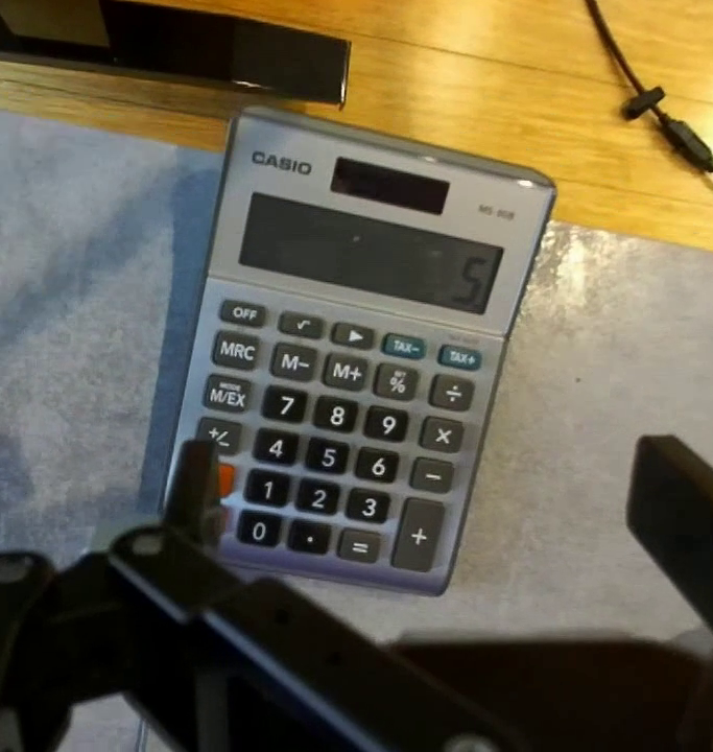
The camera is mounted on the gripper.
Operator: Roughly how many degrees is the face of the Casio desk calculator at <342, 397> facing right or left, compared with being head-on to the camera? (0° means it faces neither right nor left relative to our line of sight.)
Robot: Right by 11 deg.
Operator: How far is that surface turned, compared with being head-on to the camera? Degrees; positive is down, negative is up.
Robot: 9
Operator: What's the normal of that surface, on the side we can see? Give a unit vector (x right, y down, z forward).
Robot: (0.20, 0.13, -0.97)
